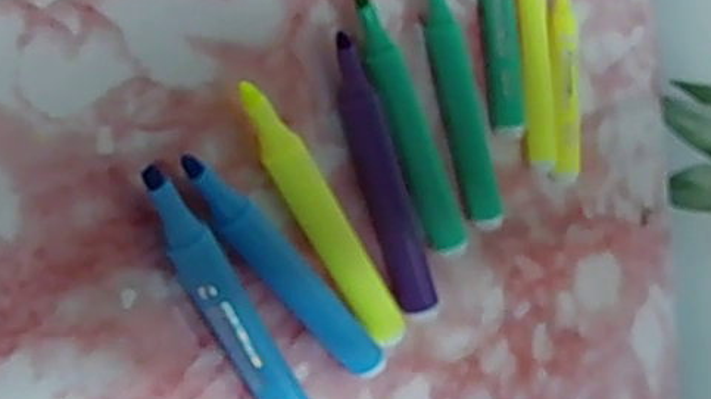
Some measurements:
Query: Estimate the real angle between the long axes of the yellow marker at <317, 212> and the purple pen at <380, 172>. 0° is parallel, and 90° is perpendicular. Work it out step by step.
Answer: Ends: upper <240, 83>; lower <396, 341>
Axis, lower to upper (right, down, forward): (-0.44, -0.76, -0.48)
Other ends: upper <337, 32>; lower <422, 312>
Other axis, lower to upper: (-0.29, -0.92, -0.27)
Result: 17°
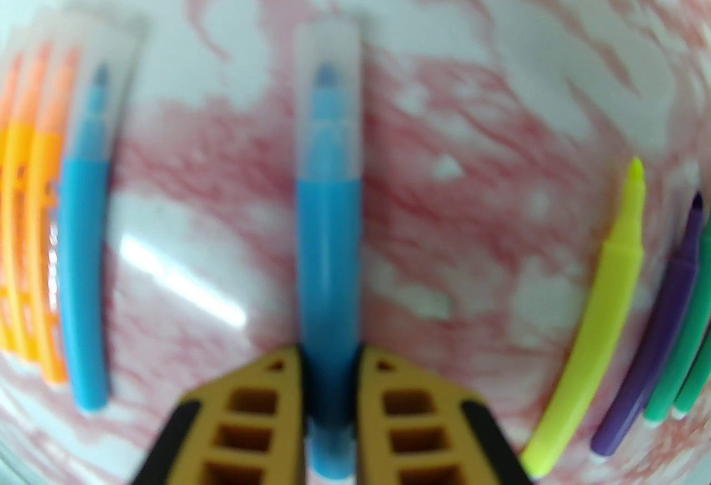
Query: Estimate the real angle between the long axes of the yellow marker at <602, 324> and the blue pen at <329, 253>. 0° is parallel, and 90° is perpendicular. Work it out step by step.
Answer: Ends: upper <637, 158>; lower <527, 475>
Axis, lower to upper (right, down, forward): (0.14, -0.97, -0.22)
Other ends: upper <331, 18>; lower <329, 478>
Other axis, lower to upper: (0.01, -0.98, -0.21)
Result: 7°
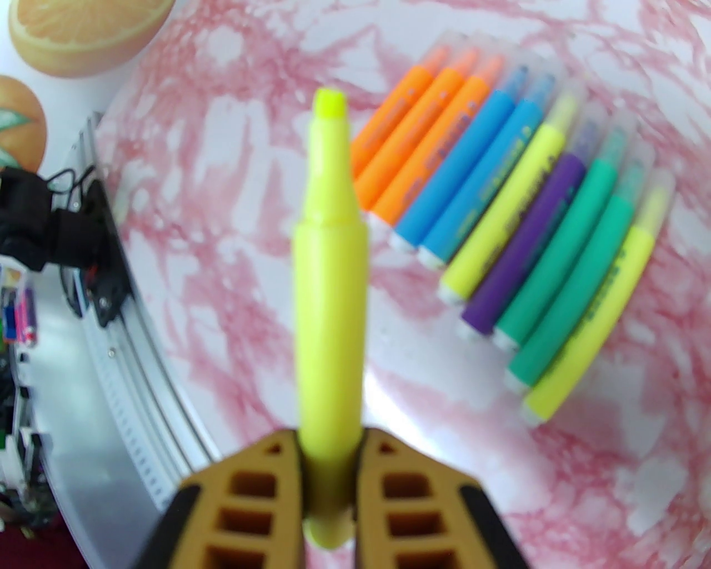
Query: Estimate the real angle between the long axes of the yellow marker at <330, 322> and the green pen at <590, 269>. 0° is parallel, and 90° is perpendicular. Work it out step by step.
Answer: Ends: upper <331, 89>; lower <330, 548>
Axis, lower to upper (right, down, forward): (0.02, -0.97, -0.23)
Other ends: upper <647, 143>; lower <509, 387>
Other axis, lower to upper: (0.58, -0.80, -0.14)
Result: 35°
